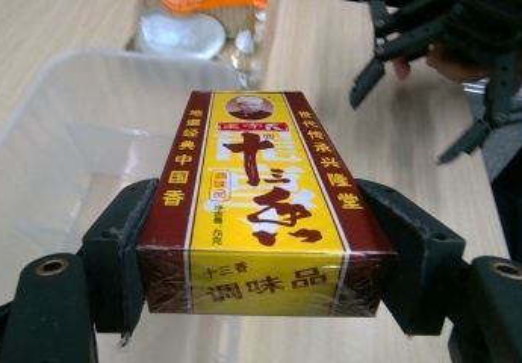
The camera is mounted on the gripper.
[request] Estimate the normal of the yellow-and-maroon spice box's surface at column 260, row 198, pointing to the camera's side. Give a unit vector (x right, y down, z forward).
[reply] (0.07, -0.80, -0.59)
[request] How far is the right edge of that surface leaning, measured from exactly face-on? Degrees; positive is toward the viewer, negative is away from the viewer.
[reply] -7
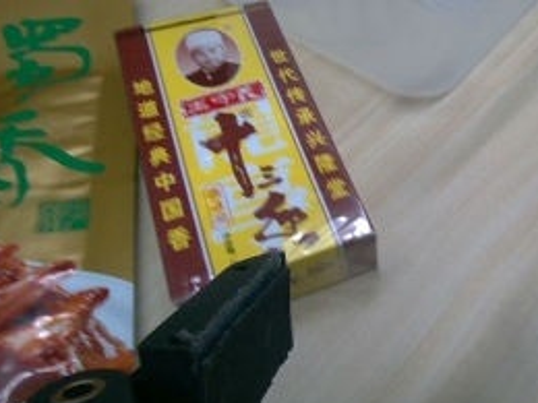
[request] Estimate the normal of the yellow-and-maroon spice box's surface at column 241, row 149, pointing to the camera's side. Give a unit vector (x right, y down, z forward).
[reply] (-0.22, -0.55, -0.80)
